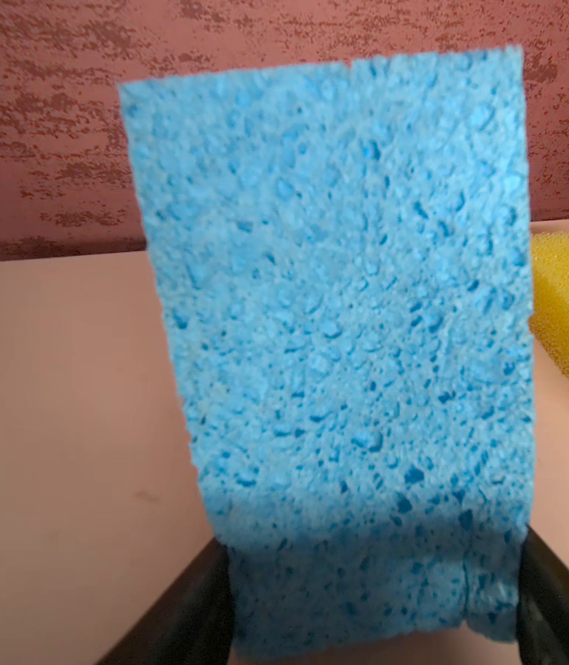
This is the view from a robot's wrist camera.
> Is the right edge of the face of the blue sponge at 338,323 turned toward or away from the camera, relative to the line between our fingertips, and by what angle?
1 degree away
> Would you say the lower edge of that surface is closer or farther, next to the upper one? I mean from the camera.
Farther
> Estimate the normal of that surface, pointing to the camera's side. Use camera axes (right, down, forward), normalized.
(-0.20, 0.19, -0.96)
